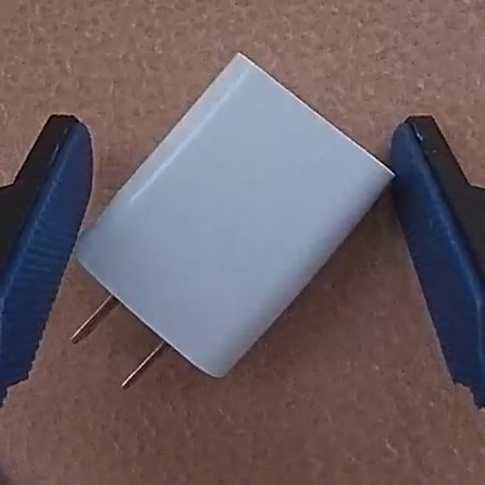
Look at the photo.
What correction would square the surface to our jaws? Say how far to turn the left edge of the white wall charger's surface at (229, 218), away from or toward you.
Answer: turn it toward me by 7 degrees
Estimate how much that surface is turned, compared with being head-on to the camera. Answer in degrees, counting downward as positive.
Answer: 3
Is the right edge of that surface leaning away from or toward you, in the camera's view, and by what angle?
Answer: toward me by 8 degrees
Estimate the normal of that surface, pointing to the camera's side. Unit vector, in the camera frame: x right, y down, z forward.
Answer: [-0.12, 0.10, -0.99]
